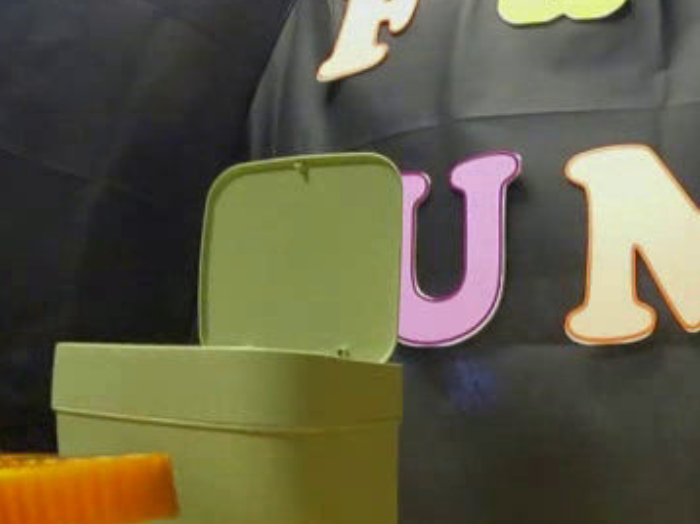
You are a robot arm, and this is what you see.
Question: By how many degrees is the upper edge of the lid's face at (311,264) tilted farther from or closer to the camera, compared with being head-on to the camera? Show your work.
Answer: Normal (right, down, forward): [-0.32, -0.09, -0.94]
Result: 5 degrees farther

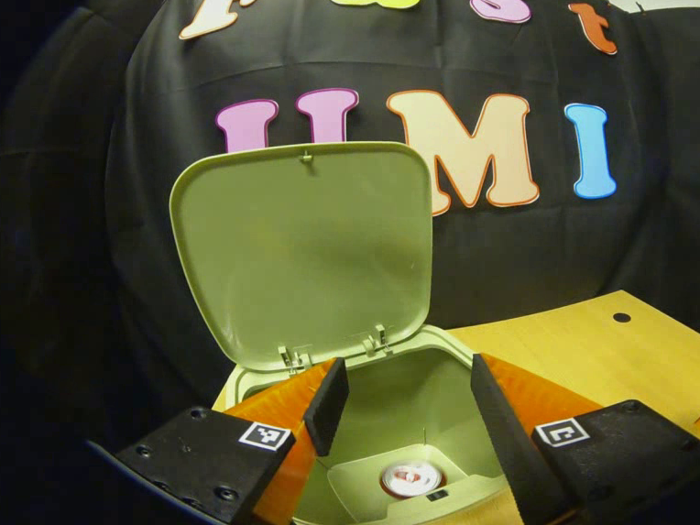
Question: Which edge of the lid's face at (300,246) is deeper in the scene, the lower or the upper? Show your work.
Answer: Normal (right, down, forward): [0.31, 0.47, -0.83]
Result: lower

